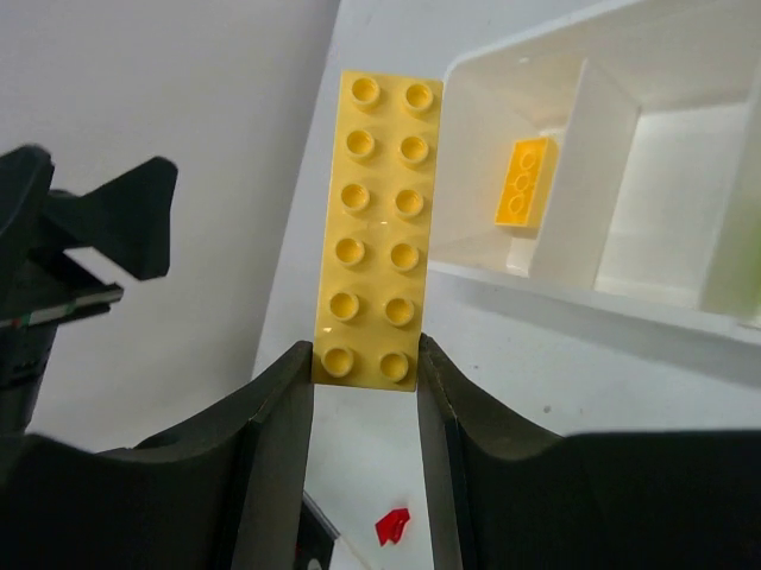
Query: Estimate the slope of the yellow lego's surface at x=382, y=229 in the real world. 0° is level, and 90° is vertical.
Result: 57 degrees
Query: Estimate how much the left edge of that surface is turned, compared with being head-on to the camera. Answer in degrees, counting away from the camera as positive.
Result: 0
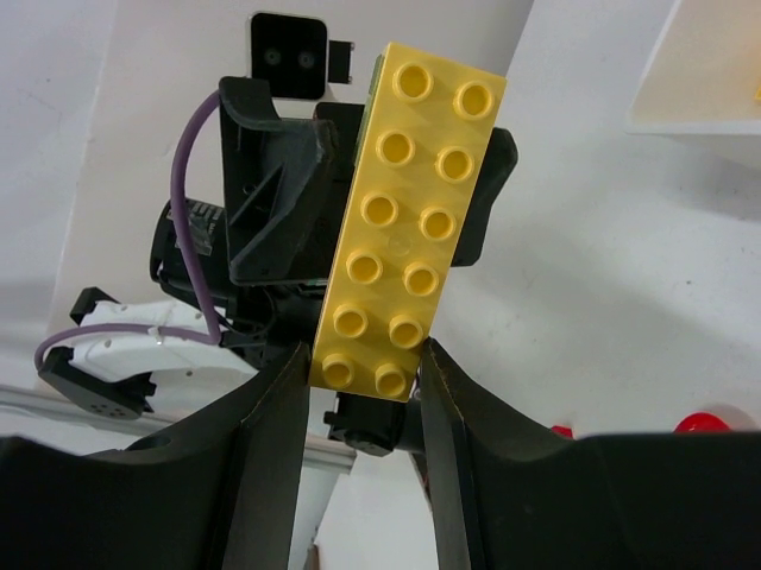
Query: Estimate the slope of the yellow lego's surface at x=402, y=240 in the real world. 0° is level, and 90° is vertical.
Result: 82 degrees
